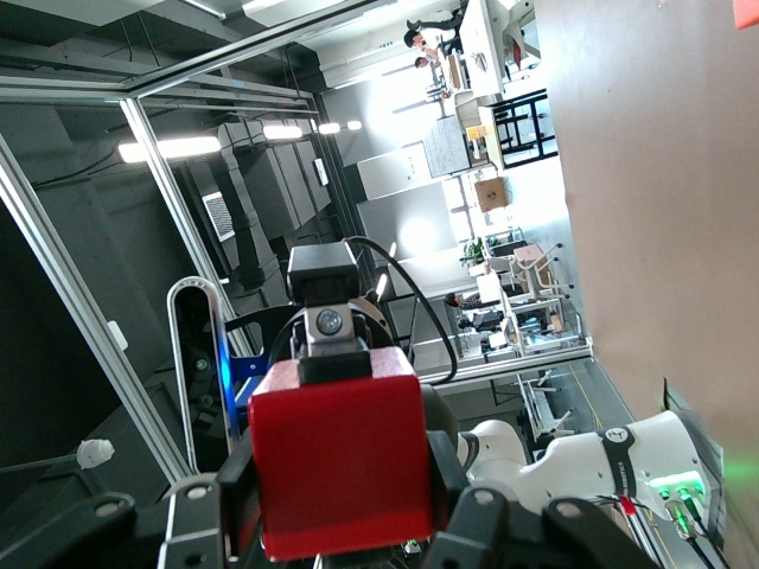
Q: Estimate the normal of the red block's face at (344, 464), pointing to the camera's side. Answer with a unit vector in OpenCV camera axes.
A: x=0.06, y=0.01, z=-1.00
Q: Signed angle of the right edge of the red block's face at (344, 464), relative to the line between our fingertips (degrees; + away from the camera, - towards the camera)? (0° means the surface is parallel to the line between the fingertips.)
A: 3
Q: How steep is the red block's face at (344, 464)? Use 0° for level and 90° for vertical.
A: 75 degrees.
